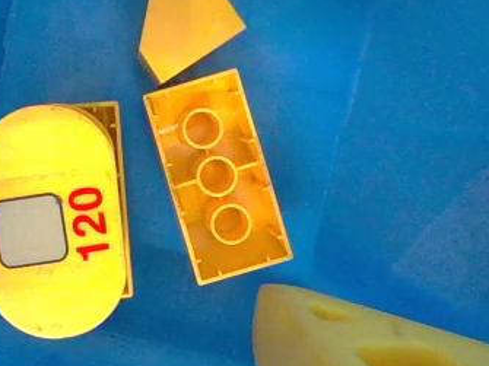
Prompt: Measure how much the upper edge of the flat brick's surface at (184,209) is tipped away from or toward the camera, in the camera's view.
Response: Toward by 8°.

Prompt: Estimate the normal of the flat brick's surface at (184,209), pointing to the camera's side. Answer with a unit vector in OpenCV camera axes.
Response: x=0.22, y=0.09, z=-0.97

